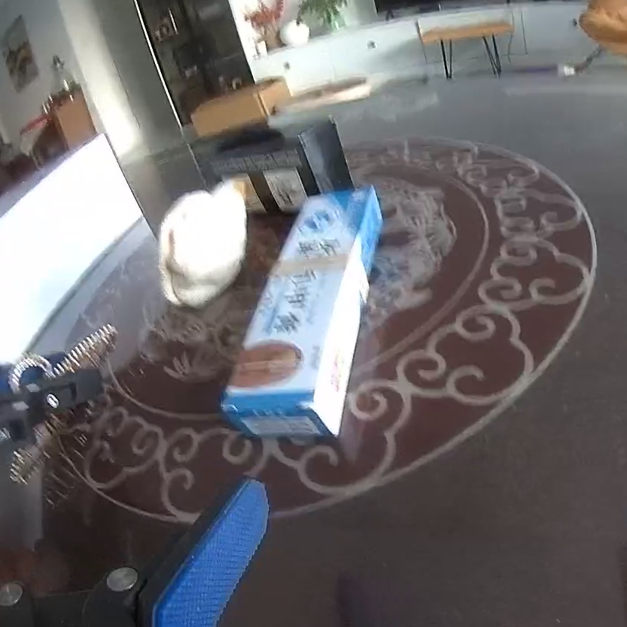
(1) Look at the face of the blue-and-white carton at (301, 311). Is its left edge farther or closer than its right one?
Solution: farther
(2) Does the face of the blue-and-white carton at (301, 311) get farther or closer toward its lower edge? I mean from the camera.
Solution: closer
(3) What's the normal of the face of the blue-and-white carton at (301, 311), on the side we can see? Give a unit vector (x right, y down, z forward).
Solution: [-0.35, -0.69, -0.63]
